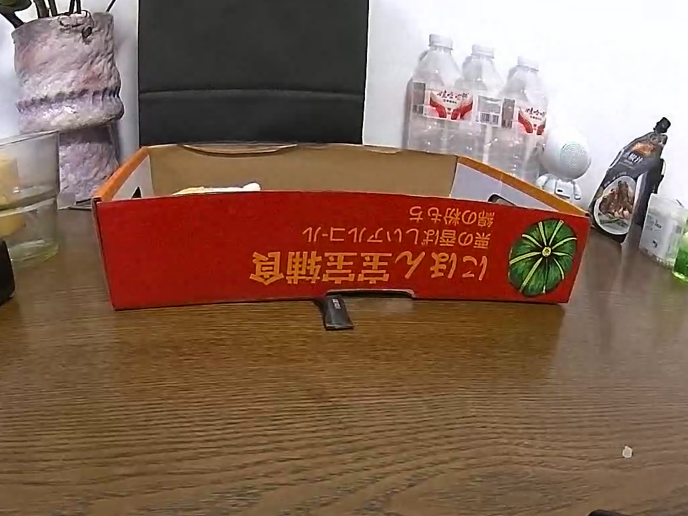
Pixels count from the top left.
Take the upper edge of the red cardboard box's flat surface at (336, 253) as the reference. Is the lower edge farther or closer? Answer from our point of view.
Farther
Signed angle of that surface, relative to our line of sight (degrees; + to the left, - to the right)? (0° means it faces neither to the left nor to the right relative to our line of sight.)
-14
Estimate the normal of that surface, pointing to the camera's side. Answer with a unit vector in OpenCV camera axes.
(0.23, 0.40, -0.88)
